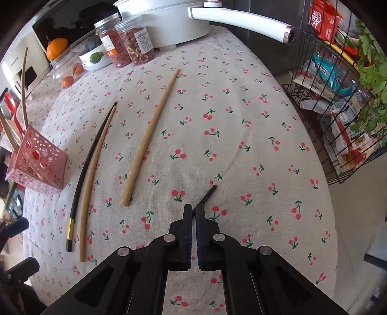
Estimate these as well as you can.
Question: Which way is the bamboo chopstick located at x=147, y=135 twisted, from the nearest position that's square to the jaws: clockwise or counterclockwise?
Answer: CW

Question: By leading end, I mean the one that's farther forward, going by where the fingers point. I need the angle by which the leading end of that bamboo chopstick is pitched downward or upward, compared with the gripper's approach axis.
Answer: 55° up

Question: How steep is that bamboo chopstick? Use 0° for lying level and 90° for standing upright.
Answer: 1°

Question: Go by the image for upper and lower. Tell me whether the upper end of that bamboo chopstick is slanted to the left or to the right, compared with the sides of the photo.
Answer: right

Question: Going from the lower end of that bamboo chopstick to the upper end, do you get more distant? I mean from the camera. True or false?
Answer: true

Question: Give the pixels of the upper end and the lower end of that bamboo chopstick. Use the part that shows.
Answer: x=179, y=68 and x=124, y=205

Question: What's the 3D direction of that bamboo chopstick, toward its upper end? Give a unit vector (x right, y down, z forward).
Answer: [0.20, -0.89, 0.41]

